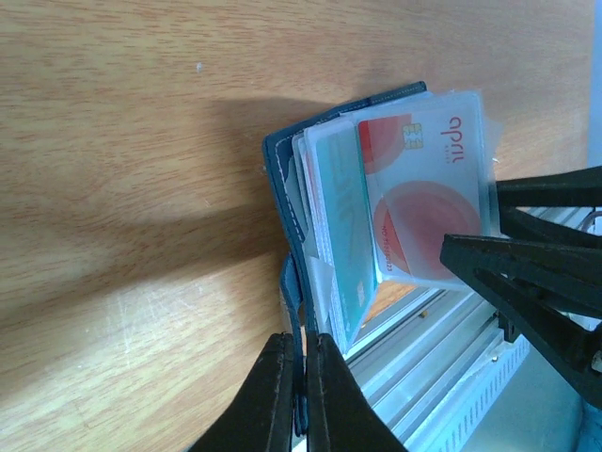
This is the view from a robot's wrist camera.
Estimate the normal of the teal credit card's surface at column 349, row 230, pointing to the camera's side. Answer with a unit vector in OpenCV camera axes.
[0.87, -0.03, -0.48]
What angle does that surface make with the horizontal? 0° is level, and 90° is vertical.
20°.
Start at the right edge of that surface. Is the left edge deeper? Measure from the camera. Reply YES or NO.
NO
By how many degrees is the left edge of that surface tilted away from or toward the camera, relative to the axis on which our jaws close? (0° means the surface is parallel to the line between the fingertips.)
61° toward.
